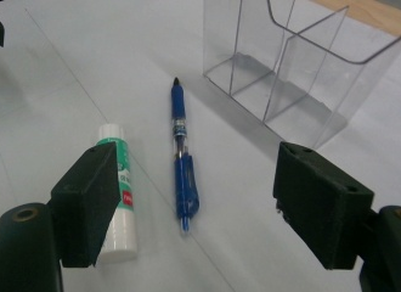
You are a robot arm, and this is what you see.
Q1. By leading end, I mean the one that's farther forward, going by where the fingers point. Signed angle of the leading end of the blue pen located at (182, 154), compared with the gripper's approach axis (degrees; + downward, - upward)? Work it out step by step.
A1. Ends: upper (175, 78); lower (190, 232)
Axis, lower to upper (right, down, forward): [-0.12, -0.82, 0.56]
Fingers: [-0.10, -0.31, 0.95]
Result: -37

